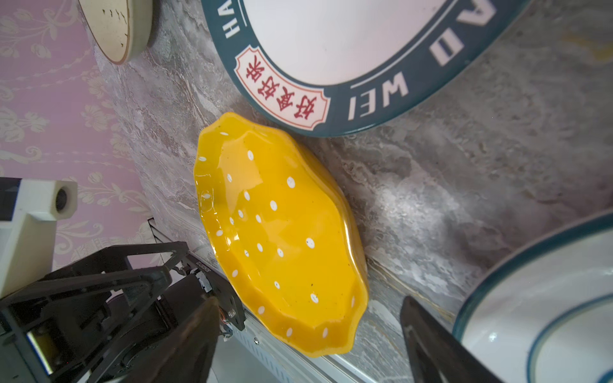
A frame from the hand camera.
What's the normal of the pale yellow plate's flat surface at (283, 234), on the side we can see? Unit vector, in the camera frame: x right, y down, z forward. [-0.62, 0.34, -0.70]
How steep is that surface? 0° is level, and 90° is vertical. 1°
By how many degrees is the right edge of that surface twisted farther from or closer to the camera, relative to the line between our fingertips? closer by 39°
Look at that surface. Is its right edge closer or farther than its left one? closer
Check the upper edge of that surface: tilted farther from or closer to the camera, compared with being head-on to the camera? closer
